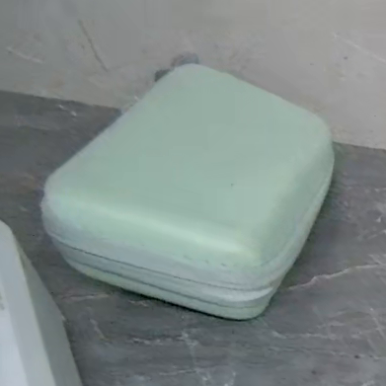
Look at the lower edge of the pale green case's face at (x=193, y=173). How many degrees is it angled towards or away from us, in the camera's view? Towards us by 60 degrees
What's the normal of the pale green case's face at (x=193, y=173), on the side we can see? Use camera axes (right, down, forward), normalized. (0.09, -0.85, -0.51)
